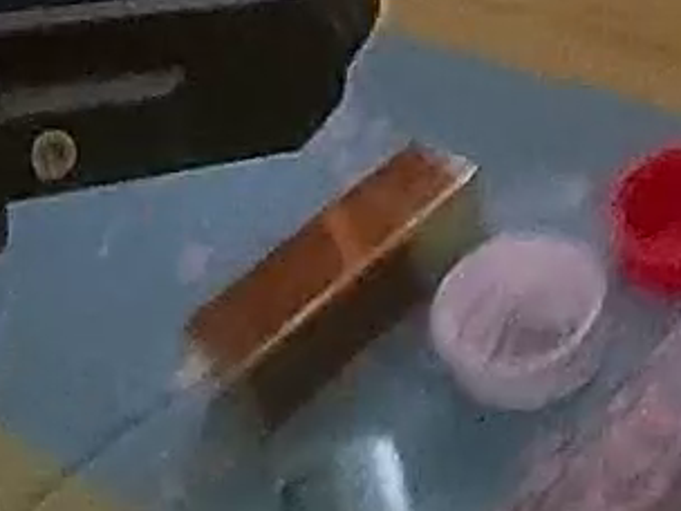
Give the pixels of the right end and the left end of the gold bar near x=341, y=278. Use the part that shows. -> x=467, y=161 and x=219, y=396
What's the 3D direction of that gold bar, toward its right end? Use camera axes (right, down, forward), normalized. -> (0.72, -0.64, 0.25)
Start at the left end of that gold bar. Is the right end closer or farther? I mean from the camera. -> farther
